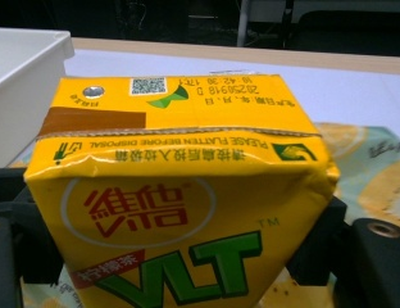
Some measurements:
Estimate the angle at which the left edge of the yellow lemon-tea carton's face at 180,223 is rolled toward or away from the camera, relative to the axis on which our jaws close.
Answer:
0 deg.
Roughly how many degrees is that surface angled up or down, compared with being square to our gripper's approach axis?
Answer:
Down by 18 deg.
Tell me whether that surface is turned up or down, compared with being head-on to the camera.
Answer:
Down.
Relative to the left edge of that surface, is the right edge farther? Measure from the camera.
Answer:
Yes.
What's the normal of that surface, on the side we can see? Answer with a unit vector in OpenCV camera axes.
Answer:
[0.16, 0.59, -0.79]
